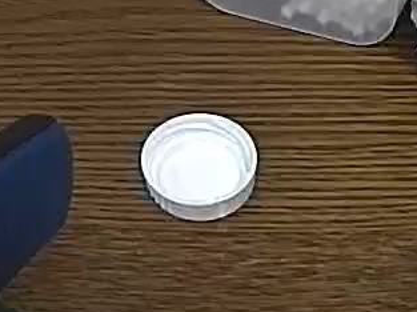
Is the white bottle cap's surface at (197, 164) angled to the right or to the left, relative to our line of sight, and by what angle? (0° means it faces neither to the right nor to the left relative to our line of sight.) 7 degrees left
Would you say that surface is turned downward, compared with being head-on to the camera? No
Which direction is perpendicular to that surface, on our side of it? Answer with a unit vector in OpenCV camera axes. [-0.10, -0.51, -0.86]
